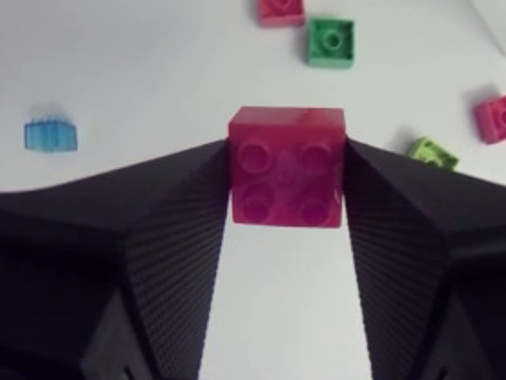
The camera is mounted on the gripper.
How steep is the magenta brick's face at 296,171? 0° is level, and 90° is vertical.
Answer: 22°
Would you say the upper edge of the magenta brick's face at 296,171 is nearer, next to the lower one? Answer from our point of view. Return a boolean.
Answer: true
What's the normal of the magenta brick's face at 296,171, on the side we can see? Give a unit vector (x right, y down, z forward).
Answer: (-0.17, 0.39, -0.90)
